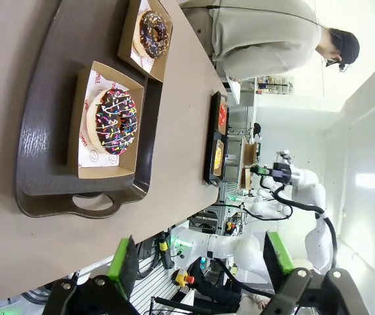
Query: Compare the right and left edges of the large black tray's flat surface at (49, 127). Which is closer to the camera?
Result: left
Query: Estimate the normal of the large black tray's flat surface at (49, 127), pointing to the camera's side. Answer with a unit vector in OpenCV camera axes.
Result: x=0.94, y=0.09, z=-0.34
